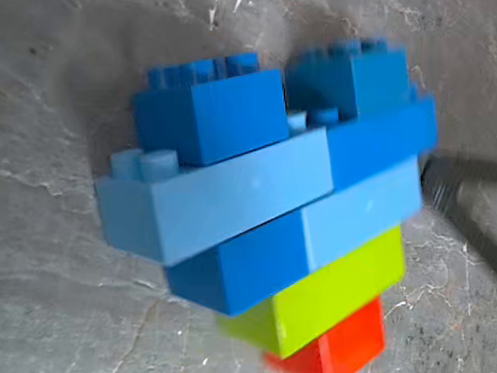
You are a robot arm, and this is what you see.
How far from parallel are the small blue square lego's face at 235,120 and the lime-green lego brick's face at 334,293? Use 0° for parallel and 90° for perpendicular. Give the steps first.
Normal (right, down, forward): (0.59, 0.03, -0.81)
Other normal: (0.65, 0.16, -0.74)
Result: 9 degrees
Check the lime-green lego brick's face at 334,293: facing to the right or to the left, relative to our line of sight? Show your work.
Normal (right, down, forward): (0.65, 0.16, -0.74)
Result: Right
